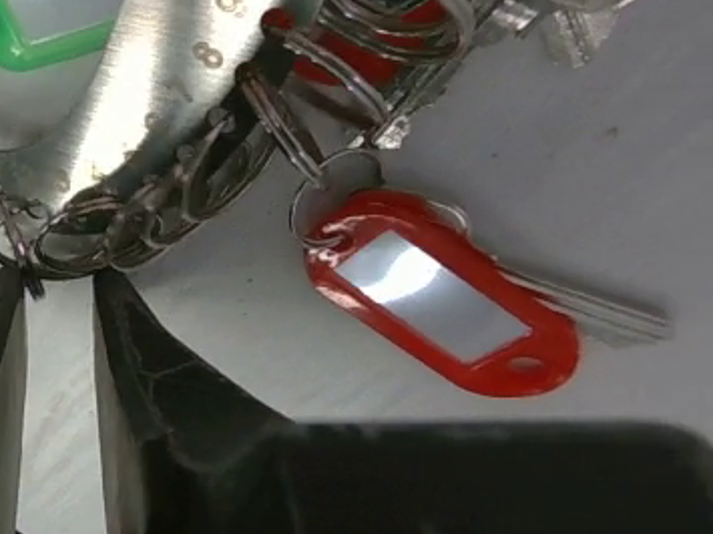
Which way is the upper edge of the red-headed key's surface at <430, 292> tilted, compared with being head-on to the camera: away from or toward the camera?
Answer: toward
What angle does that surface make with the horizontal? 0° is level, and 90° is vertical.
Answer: 3 deg
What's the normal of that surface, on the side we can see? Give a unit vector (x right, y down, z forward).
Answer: x=-0.01, y=0.60, z=-0.80
